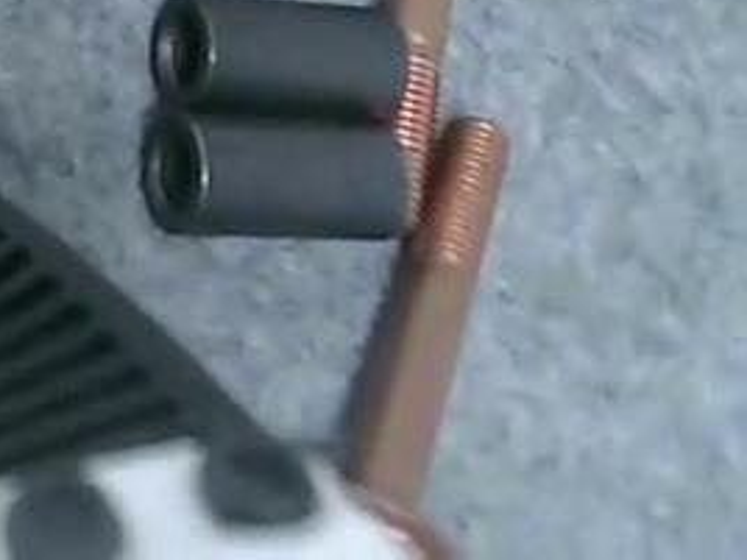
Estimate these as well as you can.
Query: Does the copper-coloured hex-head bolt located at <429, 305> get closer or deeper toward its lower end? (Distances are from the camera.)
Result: Closer.
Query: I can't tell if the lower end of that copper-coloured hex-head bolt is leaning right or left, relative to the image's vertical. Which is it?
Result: Left.
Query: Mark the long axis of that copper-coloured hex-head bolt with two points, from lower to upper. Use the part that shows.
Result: <370, 497> and <486, 120>
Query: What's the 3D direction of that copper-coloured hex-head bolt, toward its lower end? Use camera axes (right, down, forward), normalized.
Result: x=-0.31, y=0.83, z=-0.45
